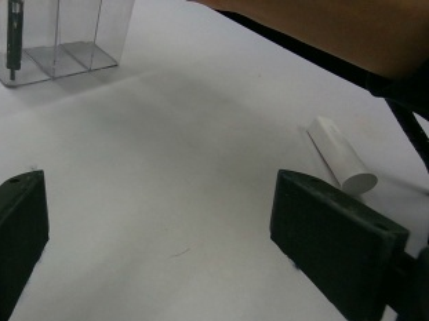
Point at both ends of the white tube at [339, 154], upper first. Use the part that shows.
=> [316, 118] and [363, 192]
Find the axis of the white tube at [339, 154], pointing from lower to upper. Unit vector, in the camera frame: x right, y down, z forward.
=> (-0.10, -0.66, 0.74)
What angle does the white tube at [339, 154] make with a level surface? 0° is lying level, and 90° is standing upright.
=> 1 degree
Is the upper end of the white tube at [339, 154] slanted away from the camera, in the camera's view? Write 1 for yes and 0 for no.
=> 1
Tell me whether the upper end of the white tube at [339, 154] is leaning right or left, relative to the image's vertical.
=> left
